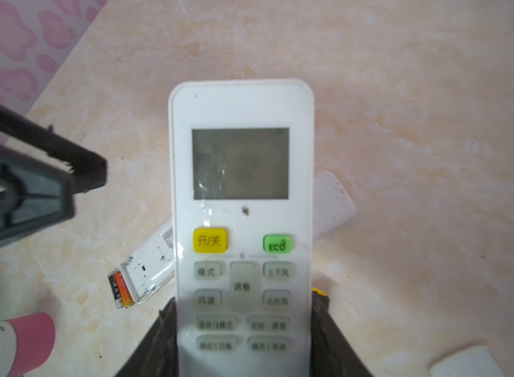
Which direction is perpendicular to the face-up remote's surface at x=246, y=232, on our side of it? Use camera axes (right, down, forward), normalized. [0.06, 0.05, -1.00]
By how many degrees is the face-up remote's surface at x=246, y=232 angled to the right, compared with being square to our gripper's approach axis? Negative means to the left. -2
